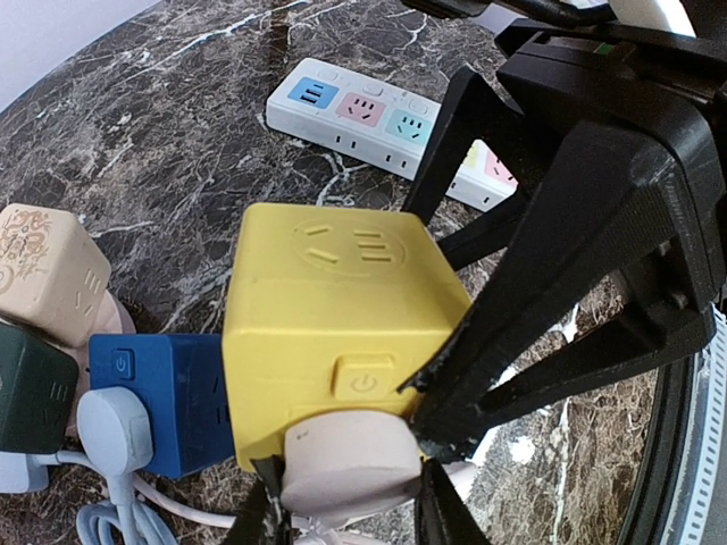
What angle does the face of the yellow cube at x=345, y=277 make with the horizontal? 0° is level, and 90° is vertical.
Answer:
27 deg
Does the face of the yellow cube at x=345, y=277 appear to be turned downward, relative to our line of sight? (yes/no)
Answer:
No
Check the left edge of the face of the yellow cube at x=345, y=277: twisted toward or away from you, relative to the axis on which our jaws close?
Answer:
Toward
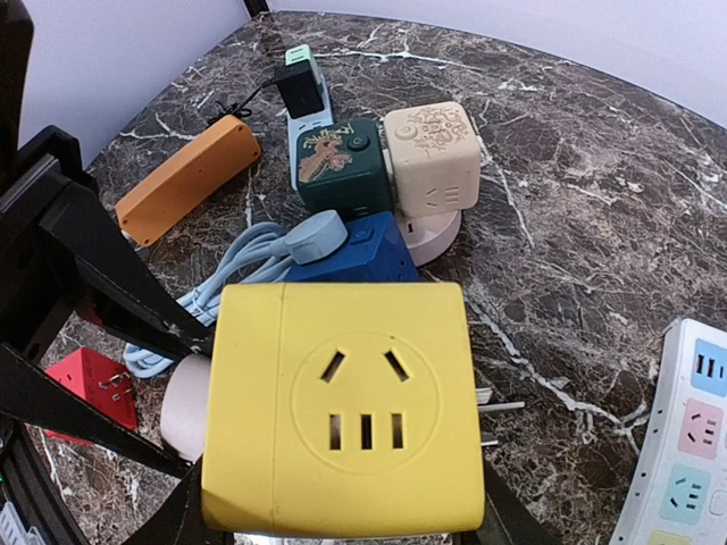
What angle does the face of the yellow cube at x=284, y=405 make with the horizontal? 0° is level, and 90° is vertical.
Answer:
13 deg
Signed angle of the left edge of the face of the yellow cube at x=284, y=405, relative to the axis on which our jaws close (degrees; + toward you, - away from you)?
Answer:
1
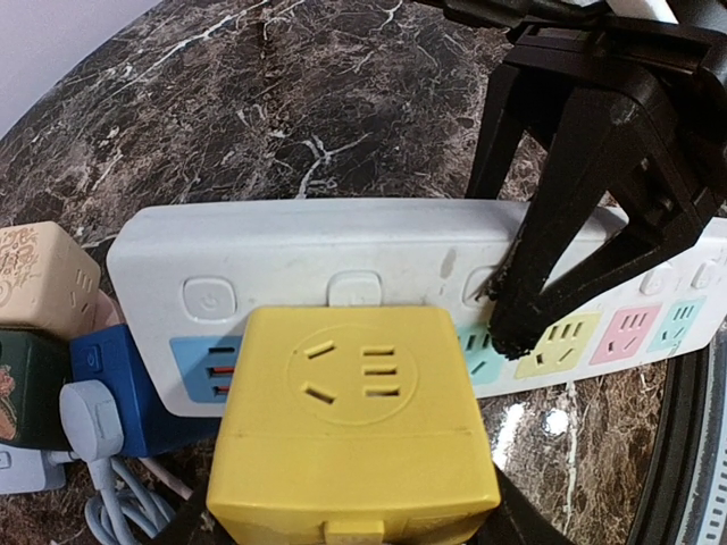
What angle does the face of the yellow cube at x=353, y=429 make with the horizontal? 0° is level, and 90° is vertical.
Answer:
28 deg
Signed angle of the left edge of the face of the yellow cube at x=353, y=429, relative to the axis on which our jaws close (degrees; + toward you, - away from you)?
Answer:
2
